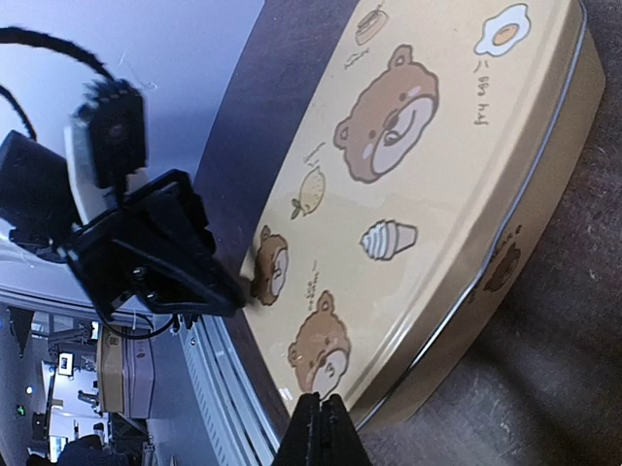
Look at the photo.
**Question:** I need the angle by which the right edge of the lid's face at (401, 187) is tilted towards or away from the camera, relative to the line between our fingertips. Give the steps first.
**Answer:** Normal (right, down, forward): x=-0.82, y=-0.21, z=-0.54
Line between the fingertips: x=1.00, y=-0.02, z=-0.03
Result: 53 degrees towards

